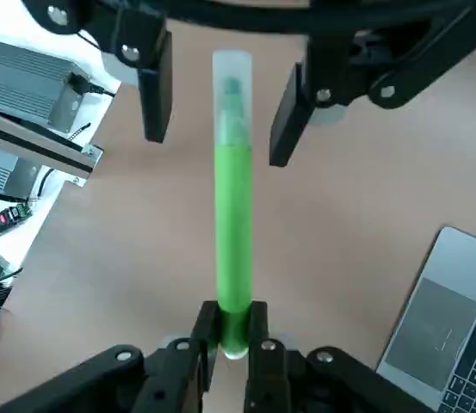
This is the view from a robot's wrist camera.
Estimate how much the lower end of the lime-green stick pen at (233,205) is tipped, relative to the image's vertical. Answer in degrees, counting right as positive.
0
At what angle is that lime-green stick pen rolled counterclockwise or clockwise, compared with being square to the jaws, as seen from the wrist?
Clockwise by 1°.
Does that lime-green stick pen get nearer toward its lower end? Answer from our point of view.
No.
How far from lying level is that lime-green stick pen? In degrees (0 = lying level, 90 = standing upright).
19°.
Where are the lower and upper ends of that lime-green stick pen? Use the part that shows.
(234,358) and (232,51)
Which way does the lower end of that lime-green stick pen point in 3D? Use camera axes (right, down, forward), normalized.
[0.00, 0.98, 0.20]
